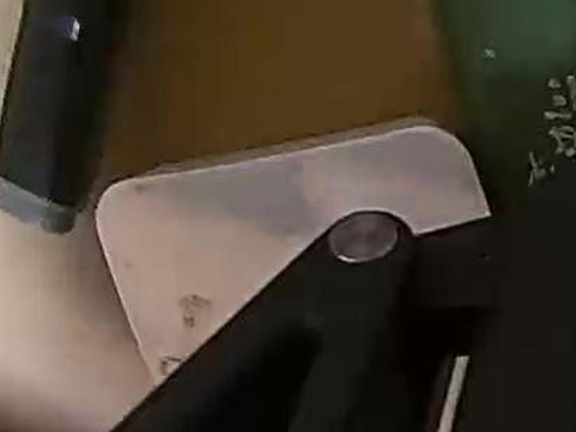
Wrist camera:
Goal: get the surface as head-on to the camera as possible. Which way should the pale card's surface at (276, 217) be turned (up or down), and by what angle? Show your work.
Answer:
Normal (right, down, forward): (-0.11, 0.17, -0.98)
Result: Turn it up by 10°.
